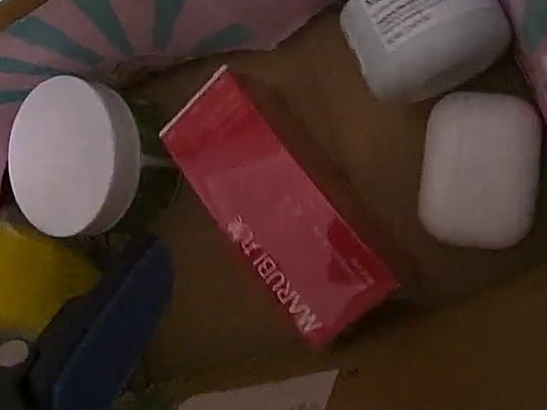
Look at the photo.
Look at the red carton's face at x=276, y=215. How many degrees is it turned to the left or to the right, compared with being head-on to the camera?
25° to the left
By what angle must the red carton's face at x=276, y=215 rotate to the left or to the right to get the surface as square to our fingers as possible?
Turn it 14° to the right
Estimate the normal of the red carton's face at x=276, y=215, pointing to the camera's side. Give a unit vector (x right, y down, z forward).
(-0.43, 0.03, -0.90)
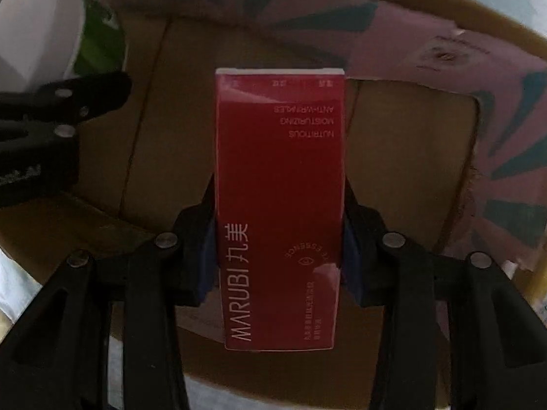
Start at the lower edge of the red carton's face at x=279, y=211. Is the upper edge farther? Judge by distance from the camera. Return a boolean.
False
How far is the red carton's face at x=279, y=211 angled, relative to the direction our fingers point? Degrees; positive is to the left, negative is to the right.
1
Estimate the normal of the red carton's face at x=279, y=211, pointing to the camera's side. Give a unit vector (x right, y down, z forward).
(-0.03, 0.20, -0.98)
